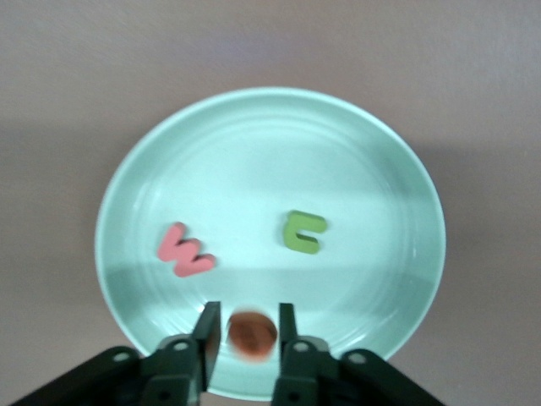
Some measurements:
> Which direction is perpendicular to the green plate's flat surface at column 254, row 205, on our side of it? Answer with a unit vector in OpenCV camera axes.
(0.03, 0.32, -0.95)
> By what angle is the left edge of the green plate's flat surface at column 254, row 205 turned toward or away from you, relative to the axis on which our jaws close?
1 degree toward me
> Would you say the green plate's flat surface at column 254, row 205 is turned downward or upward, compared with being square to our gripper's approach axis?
Downward
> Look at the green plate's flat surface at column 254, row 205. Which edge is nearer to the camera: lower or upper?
The upper edge
